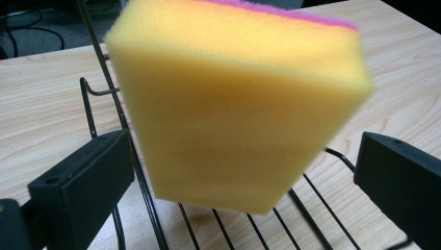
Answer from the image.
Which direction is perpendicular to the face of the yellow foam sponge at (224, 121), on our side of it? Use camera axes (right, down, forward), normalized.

x=-0.10, y=0.76, z=-0.64

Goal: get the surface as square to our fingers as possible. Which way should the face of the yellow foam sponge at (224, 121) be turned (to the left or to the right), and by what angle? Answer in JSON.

{"turn": "right", "degrees": 6}

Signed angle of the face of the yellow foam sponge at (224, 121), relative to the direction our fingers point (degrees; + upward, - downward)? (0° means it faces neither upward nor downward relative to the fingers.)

-32

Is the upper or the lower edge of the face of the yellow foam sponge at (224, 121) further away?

The lower edge

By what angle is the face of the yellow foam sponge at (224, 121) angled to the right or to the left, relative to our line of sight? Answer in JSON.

{"direction": "left", "degrees": 7}

